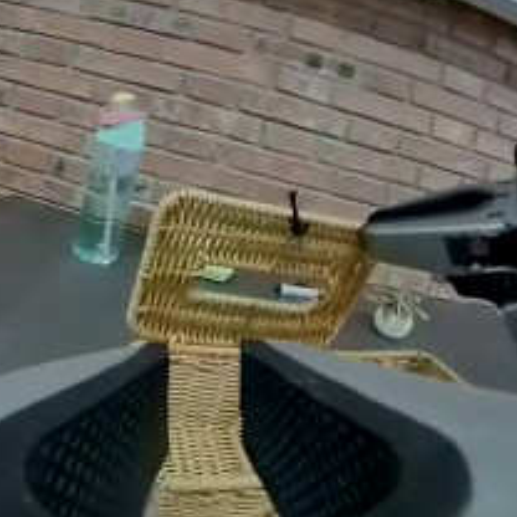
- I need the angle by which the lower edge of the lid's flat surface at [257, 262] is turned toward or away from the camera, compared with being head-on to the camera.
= Away by 33°
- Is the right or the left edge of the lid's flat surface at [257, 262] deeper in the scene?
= Right
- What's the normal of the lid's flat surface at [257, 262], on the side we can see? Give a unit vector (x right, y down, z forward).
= x=0.21, y=0.53, z=-0.82
